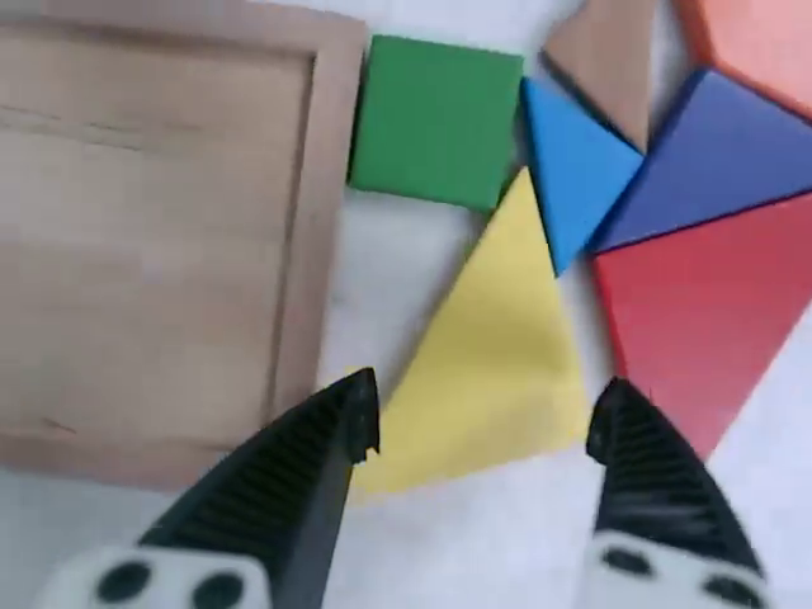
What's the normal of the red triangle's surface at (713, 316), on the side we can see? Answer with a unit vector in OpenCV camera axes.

(-0.06, 0.13, -0.99)

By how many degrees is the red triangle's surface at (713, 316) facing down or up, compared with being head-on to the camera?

down by 9 degrees

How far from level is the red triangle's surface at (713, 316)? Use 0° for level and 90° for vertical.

3 degrees

